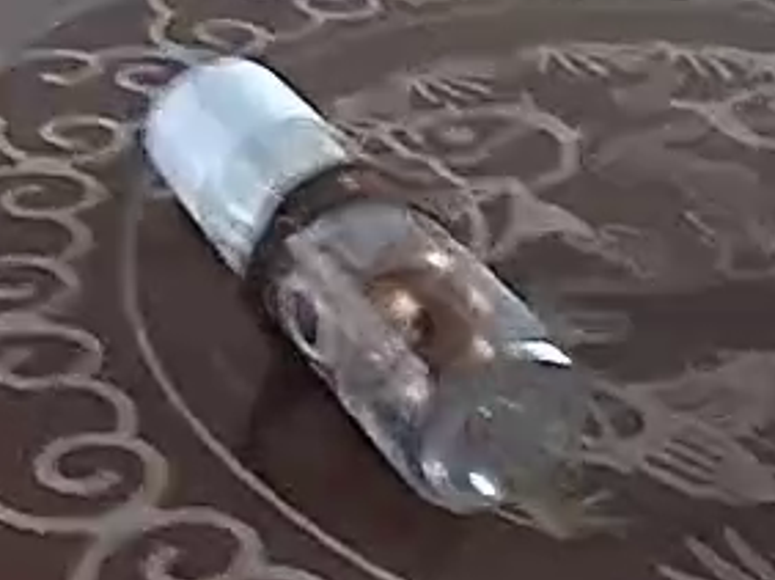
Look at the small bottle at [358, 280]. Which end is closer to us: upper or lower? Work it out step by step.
Ends: upper [168, 86]; lower [544, 477]
Axis, lower to upper (right, down, forward): (-0.50, -0.52, 0.69)
Result: Lower.
